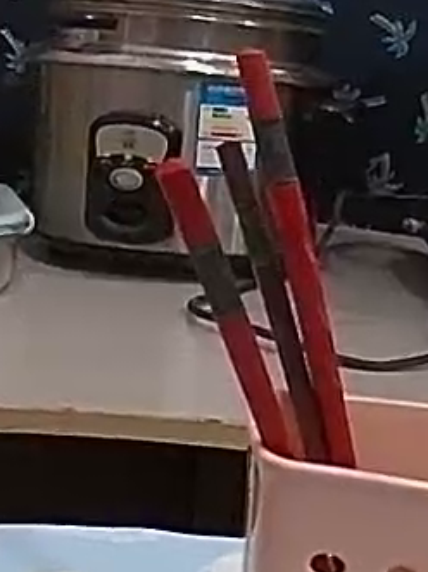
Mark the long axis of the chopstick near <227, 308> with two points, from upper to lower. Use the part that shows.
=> <167, 159> and <282, 460>
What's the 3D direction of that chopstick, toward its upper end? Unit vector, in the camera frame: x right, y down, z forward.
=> x=-0.30, y=-0.83, z=-0.46
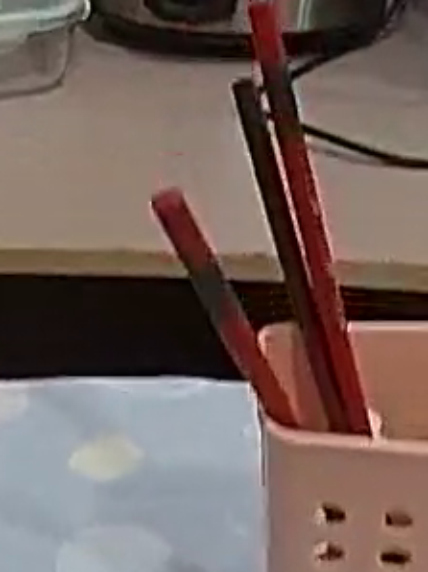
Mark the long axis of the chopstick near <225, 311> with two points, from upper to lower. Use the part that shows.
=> <163, 191> and <288, 432>
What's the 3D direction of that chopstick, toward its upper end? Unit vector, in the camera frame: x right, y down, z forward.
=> x=-0.37, y=-0.69, z=-0.62
